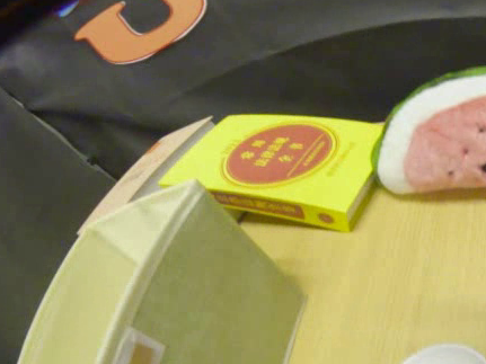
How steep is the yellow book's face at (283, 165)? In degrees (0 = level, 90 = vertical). 16°.
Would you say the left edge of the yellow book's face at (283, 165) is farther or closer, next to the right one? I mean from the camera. Farther.
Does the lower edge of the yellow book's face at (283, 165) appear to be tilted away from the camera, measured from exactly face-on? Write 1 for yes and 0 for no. 0
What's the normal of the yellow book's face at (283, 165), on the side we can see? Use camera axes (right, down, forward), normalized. [-0.32, -0.70, -0.64]
